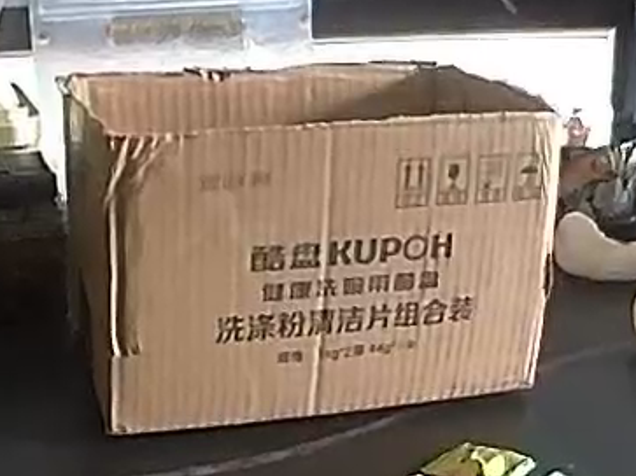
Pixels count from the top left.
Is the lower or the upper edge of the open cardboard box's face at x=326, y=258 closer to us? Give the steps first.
Normal (right, down, forward): [0.31, 0.34, -0.89]
Result: The upper edge.
